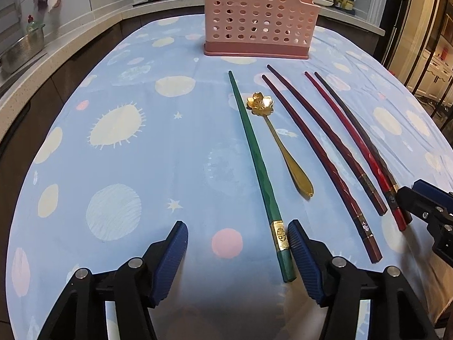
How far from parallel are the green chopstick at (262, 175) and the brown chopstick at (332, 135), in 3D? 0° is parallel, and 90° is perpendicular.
9°
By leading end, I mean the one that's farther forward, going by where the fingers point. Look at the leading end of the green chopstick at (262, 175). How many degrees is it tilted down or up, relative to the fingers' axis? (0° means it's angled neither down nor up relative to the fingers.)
40° up
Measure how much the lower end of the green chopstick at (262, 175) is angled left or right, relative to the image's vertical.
16° right
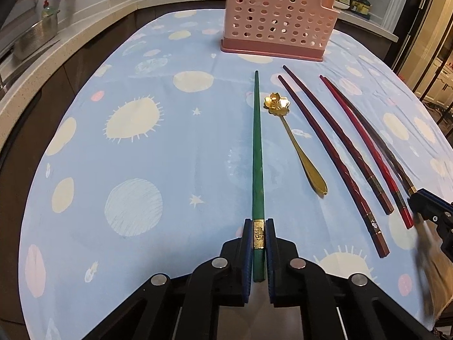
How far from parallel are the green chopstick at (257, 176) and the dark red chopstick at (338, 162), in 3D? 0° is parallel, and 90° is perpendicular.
18°
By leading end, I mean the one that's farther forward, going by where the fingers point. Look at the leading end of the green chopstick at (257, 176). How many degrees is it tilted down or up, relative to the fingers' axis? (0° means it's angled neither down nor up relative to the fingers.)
40° up
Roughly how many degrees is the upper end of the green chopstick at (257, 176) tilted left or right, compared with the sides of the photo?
1° left
